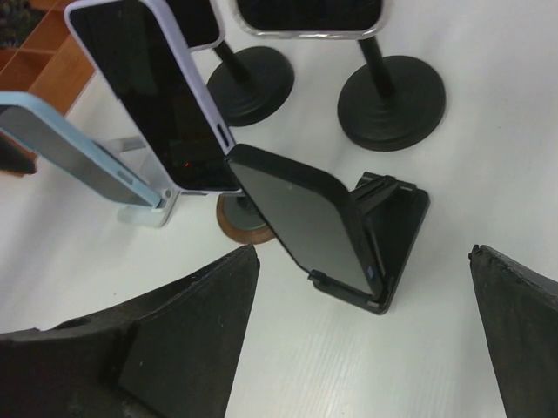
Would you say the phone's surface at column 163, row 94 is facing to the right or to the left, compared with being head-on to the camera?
left
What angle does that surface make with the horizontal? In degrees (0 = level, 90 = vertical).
66 deg
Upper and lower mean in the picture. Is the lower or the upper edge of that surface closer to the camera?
upper
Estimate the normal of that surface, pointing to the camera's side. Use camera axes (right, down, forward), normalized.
x=-0.40, y=0.67, z=-0.62
